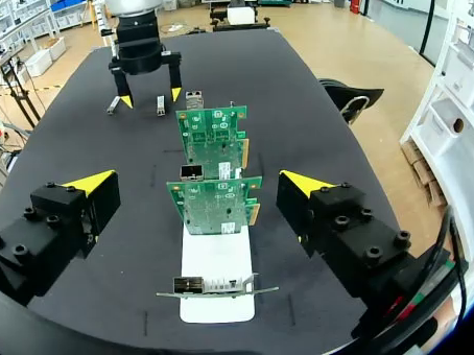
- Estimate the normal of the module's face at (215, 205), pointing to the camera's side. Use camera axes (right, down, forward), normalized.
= [0.10, 0.84, -0.53]
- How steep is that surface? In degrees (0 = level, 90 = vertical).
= 89°
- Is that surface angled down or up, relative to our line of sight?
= down
